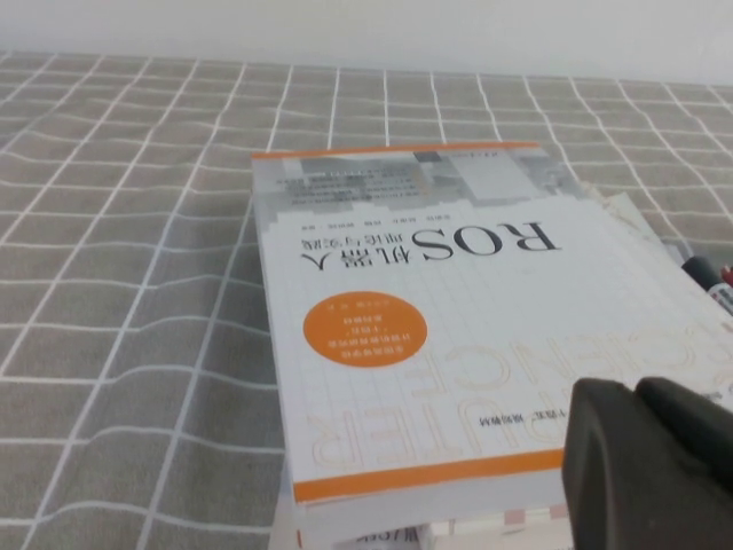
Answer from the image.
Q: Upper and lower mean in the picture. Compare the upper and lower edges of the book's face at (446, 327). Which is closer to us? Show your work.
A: Normal (right, down, forward): (0.03, -0.82, -0.58)
Result: the lower edge
